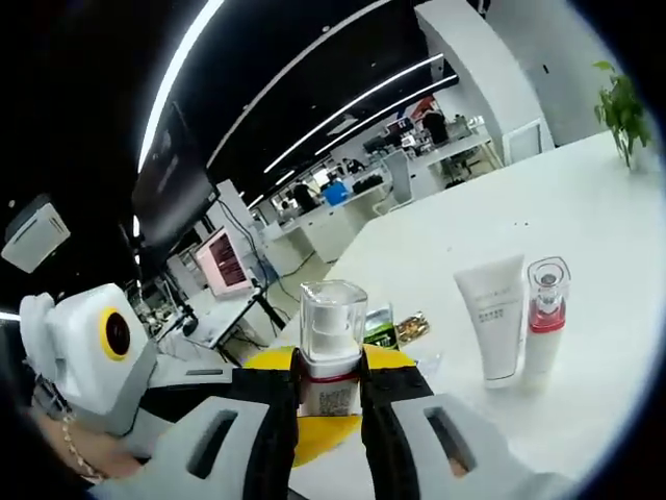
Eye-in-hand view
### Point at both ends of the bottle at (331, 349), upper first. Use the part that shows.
(332, 280) and (329, 416)

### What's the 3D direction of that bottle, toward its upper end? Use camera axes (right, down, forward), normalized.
[0.02, -1.00, -0.02]

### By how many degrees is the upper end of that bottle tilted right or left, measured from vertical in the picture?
1 deg right

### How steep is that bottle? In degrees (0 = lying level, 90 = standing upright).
55 deg

